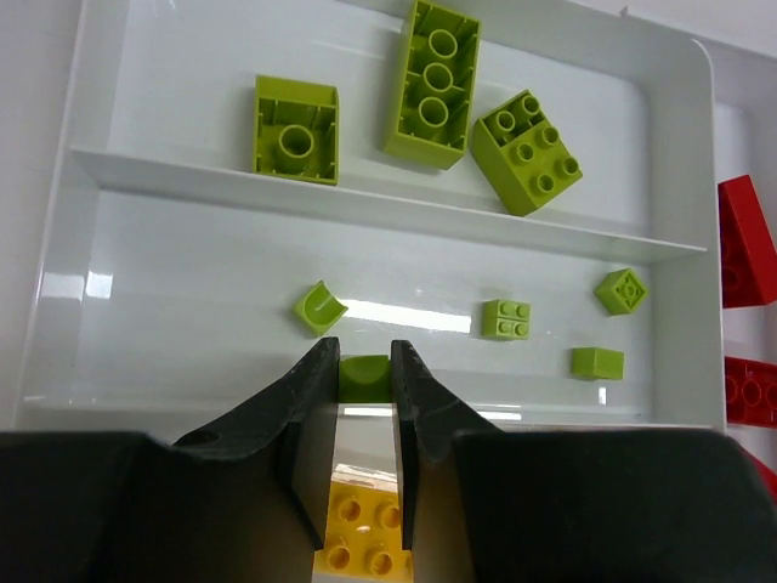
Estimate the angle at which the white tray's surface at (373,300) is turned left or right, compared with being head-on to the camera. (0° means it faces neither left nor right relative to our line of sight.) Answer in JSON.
{"direction": "right", "degrees": 14}
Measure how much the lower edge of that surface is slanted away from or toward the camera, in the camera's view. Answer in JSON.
{"direction": "toward", "degrees": 6}
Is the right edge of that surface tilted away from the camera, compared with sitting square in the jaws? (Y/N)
Y
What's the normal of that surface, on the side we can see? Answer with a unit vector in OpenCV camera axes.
[0.28, -0.12, -0.95]
